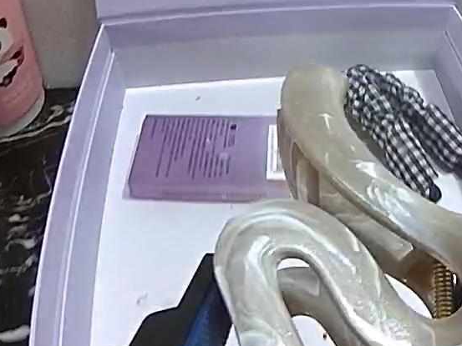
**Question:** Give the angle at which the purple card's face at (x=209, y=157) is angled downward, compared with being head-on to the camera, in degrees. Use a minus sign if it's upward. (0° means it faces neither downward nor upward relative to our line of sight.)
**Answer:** -37

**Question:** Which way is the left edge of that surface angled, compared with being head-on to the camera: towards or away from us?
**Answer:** away from us

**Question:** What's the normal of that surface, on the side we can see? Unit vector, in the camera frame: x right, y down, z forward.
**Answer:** (-0.13, -0.56, -0.82)

